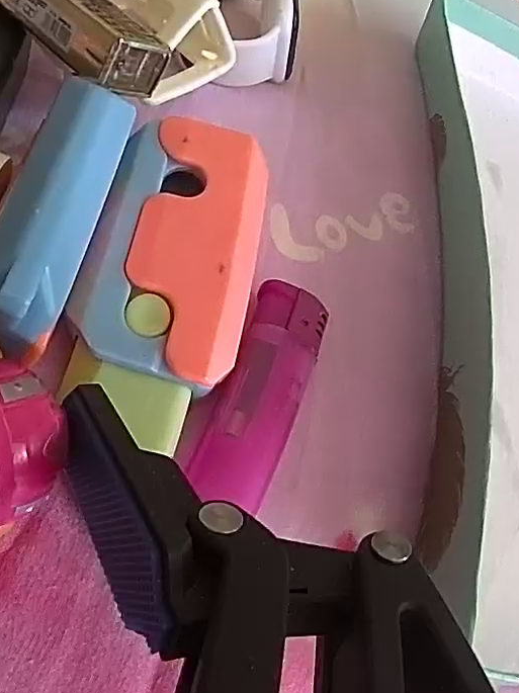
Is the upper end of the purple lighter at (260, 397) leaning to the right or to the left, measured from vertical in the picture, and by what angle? right by 21°
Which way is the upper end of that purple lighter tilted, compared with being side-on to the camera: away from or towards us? away
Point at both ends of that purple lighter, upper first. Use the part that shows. (297, 286) and (214, 504)
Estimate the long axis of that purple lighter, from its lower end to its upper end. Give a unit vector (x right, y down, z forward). [0.30, -0.82, 0.50]
